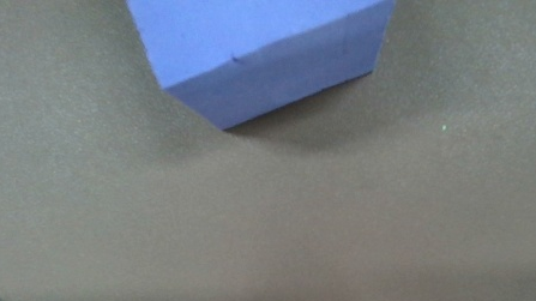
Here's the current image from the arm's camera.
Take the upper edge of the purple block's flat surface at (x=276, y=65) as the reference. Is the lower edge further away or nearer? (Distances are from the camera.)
further away
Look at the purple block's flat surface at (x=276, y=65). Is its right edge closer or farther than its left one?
farther
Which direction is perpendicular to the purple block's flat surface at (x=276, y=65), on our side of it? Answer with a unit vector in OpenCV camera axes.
(0.34, 0.93, -0.17)
